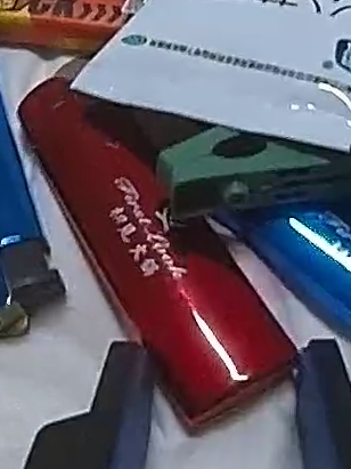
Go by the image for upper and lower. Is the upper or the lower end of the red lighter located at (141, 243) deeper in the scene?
the upper end
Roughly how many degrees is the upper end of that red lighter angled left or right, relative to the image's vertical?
34 degrees left
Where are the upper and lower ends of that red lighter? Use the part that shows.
(39, 84) and (248, 399)
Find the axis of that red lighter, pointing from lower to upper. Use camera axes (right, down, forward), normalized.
x=-0.51, y=-0.72, z=0.47
